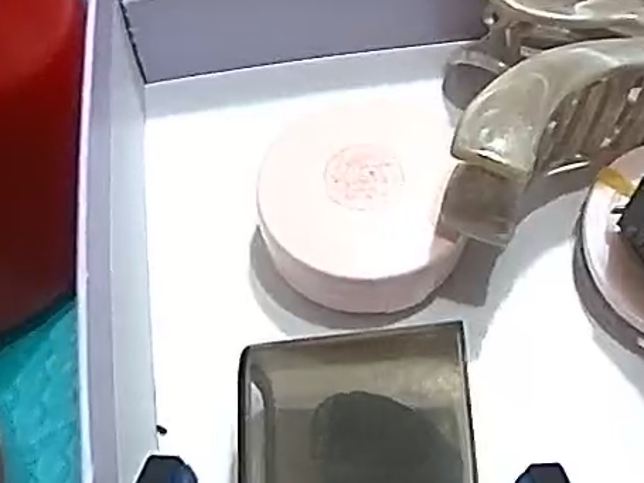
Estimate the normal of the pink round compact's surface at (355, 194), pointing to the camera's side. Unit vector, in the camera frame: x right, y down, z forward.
x=-0.06, y=-0.50, z=-0.87
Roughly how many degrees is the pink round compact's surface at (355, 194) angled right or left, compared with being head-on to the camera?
Left by 2°.
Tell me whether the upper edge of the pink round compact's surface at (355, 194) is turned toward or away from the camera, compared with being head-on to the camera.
Away.
